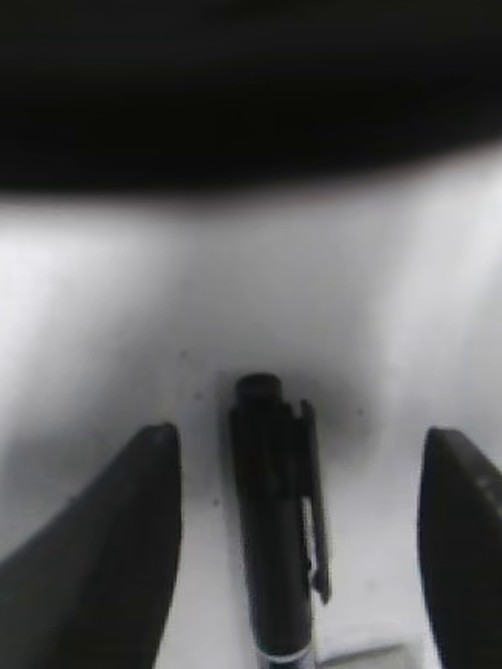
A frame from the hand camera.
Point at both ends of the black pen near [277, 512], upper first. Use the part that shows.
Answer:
[262, 374] and [293, 668]
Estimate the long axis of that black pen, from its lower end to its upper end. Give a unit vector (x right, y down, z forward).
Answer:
(-0.10, -0.94, -0.33)
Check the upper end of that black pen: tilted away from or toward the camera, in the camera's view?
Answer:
toward
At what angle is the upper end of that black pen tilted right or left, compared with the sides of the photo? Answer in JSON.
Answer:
{"direction": "left", "degrees": 6}
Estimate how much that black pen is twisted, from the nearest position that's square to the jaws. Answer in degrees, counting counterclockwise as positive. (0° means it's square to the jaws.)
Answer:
6
